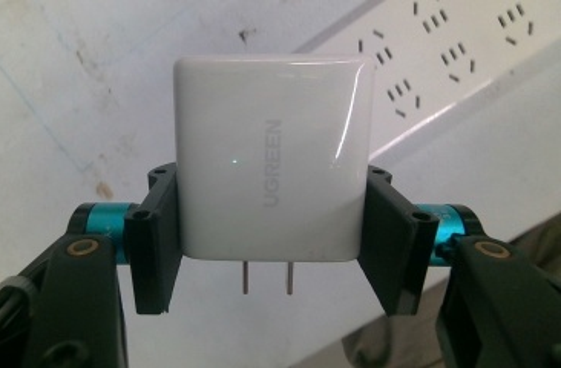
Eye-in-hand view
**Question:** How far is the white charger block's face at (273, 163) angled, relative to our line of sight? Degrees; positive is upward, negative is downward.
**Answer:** -10

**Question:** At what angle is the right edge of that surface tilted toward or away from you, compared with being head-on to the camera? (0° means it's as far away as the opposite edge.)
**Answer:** 6° away

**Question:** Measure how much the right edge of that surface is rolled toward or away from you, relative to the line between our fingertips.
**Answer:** 0°

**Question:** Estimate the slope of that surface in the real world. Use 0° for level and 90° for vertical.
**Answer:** 3°

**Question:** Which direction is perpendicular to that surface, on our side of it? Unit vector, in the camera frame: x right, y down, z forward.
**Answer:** x=0.12, y=0.23, z=-0.97

